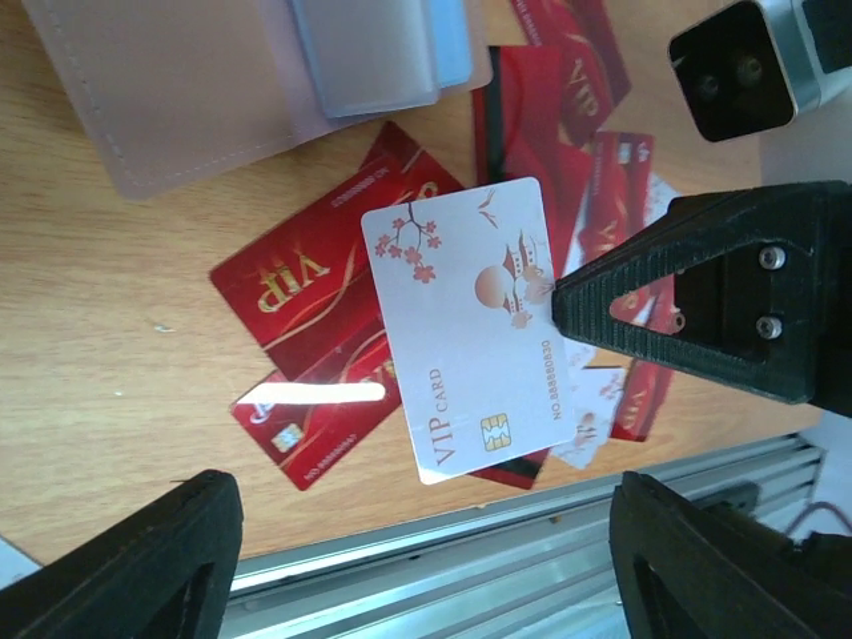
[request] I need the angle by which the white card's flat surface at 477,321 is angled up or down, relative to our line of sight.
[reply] down by 10 deg
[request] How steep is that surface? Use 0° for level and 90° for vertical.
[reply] 26 deg
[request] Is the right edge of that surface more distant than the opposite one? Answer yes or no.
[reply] yes
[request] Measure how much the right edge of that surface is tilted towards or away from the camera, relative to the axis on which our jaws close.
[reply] away by 10 deg
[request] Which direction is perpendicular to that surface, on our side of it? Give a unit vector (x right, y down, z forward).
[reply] x=0.17, y=0.17, z=-0.97
